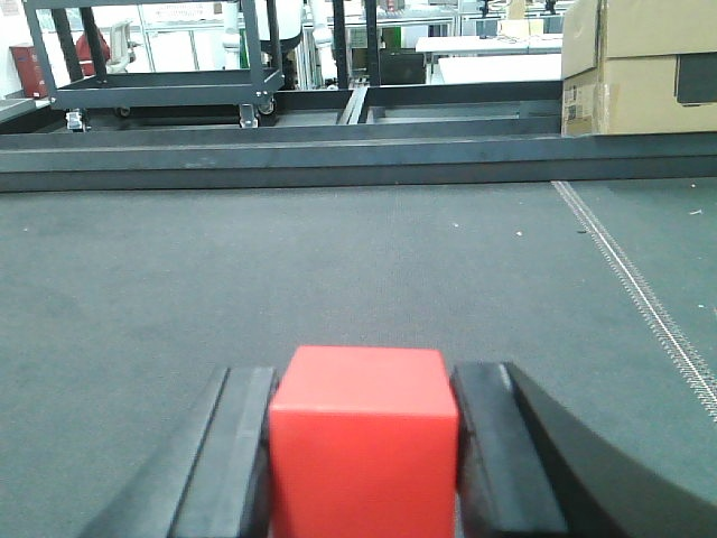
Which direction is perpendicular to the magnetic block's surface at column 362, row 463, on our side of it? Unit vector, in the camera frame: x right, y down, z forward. x=-0.04, y=0.26, z=-0.97
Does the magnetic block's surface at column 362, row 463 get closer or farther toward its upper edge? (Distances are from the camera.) Closer.
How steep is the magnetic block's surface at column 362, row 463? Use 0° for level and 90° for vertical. 74°.
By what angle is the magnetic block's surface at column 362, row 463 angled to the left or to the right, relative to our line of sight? 2° left.
